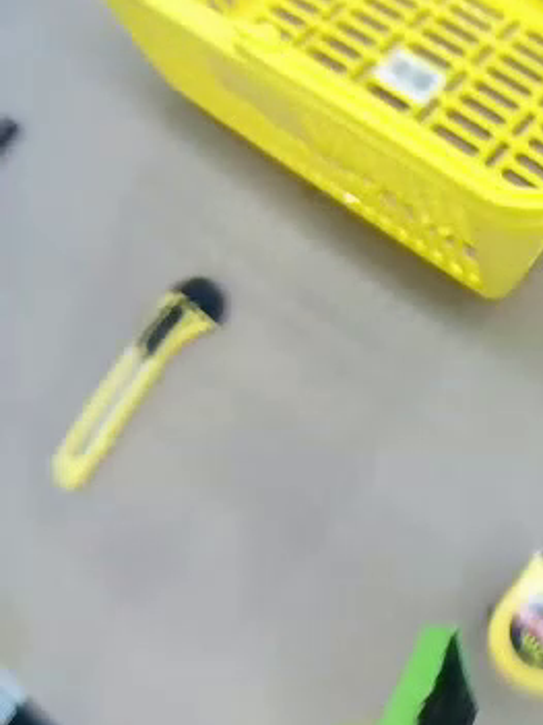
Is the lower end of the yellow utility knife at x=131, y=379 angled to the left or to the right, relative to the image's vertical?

Left

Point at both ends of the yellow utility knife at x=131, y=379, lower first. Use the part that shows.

x=57, y=483 and x=212, y=280

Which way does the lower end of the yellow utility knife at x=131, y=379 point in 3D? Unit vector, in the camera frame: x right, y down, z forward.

x=-0.66, y=0.75, z=-0.01

